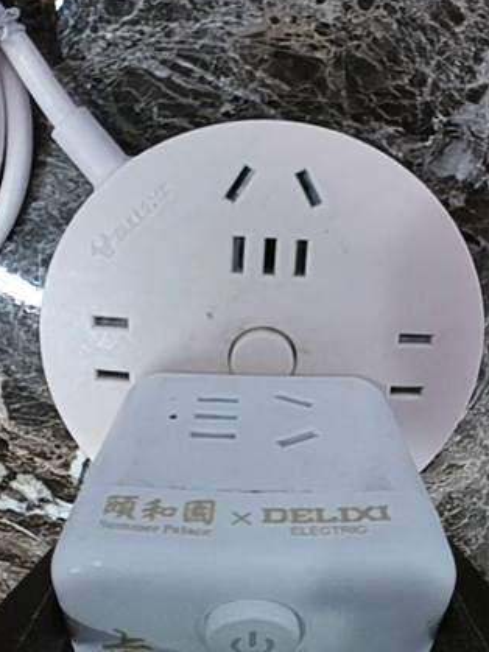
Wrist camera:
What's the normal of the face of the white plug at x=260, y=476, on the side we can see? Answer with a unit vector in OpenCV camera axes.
[0.04, -0.93, -0.37]

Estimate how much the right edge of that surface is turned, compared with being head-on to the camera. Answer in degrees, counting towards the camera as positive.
-5

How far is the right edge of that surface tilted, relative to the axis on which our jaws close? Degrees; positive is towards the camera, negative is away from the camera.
-3

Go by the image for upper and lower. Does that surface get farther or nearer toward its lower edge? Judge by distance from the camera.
Nearer.

